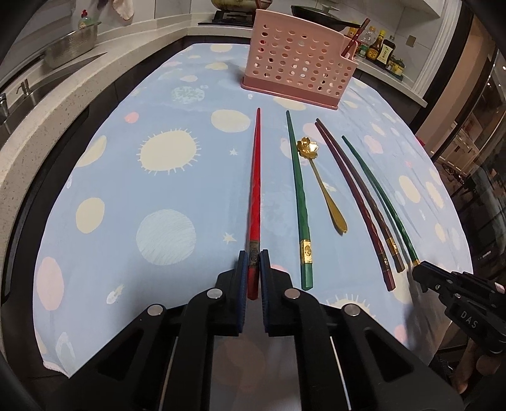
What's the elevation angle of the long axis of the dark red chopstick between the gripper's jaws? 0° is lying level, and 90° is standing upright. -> 4 degrees.
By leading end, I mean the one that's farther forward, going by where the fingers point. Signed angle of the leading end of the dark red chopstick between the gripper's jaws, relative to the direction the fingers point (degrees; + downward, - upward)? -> -38
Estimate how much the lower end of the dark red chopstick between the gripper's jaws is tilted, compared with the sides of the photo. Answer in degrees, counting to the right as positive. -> -2
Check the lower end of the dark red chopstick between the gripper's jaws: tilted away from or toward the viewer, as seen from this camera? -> Toward the viewer.
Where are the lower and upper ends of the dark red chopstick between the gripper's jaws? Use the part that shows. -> <252, 299> and <257, 107>
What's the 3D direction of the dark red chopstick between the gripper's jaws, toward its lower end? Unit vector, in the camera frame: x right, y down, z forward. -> (-0.03, 0.81, -0.59)
